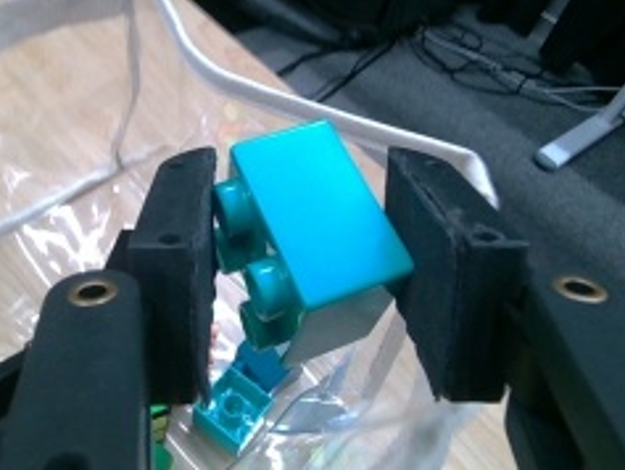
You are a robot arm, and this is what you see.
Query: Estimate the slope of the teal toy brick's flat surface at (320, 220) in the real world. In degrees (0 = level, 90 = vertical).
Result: 7°
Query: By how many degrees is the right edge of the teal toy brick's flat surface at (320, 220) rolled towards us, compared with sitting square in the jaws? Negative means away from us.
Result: -7
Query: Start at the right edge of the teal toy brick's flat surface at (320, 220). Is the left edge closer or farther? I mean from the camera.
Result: Closer
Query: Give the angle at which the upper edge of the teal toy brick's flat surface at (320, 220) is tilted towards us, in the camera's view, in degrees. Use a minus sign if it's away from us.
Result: -32
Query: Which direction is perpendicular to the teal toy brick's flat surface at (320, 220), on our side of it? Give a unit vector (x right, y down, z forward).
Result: (0.21, -0.50, -0.84)
